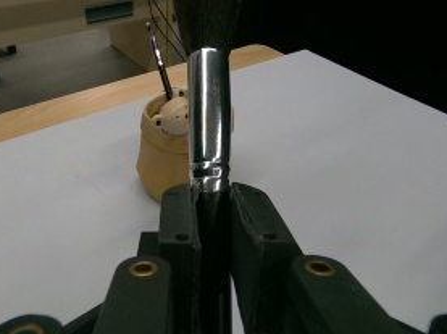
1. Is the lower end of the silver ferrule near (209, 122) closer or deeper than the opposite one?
closer
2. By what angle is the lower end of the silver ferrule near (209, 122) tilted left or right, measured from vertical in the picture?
1 degree right
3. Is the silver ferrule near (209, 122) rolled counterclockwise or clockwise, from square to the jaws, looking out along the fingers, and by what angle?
1 degree counterclockwise
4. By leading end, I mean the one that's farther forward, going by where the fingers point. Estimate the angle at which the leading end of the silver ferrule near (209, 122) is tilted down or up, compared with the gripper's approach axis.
64 degrees up
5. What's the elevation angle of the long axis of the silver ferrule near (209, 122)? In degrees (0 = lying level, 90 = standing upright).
39 degrees
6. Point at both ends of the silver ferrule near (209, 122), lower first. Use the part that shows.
(210, 191) and (207, 48)
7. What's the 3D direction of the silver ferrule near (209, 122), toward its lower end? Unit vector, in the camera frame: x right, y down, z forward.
(0.03, 0.98, -0.19)
